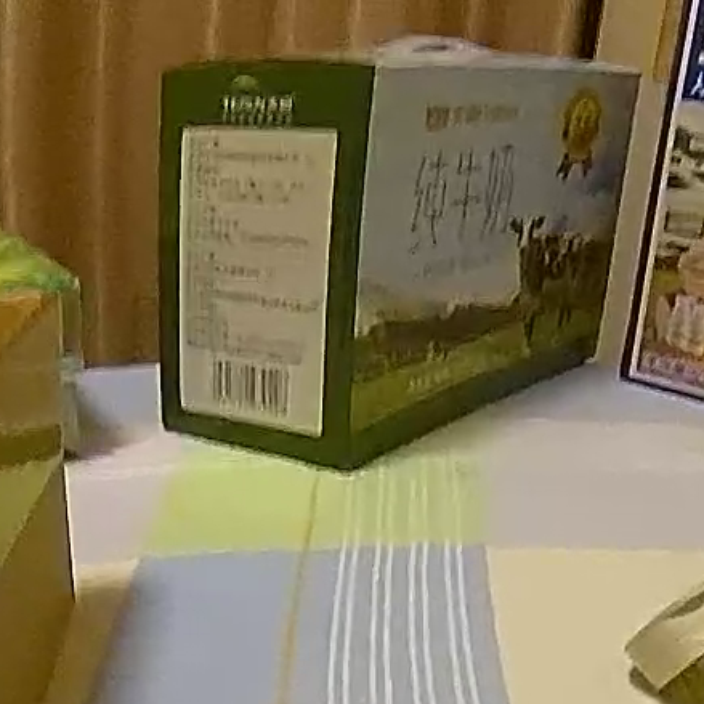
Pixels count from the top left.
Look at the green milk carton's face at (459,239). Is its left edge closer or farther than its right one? closer
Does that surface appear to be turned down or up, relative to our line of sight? down
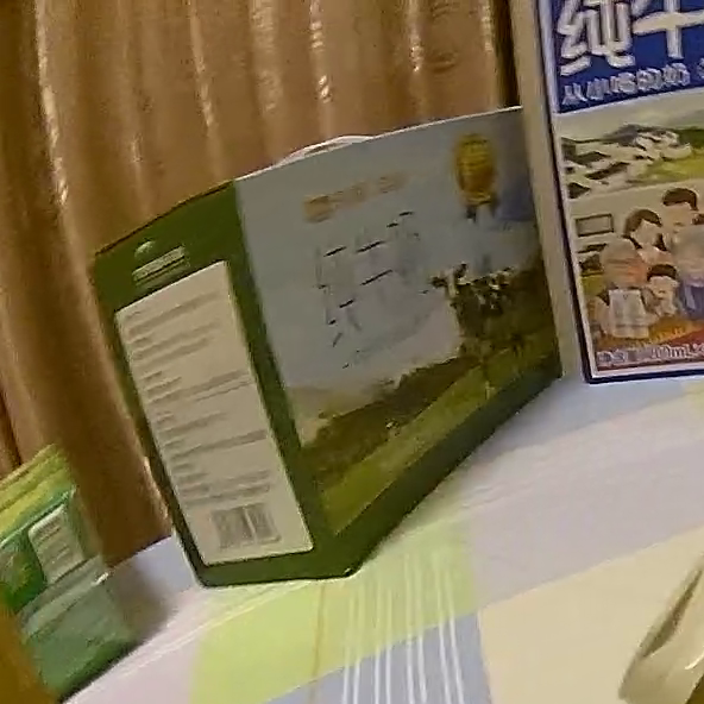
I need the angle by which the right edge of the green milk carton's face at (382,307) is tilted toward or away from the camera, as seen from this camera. 51 degrees away
